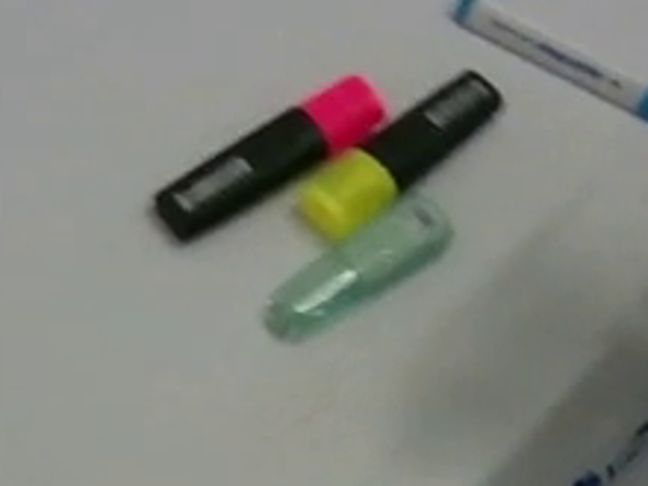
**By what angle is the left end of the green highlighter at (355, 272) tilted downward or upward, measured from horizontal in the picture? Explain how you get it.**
Ends: left (270, 330); right (443, 212)
Result: down by 34 deg

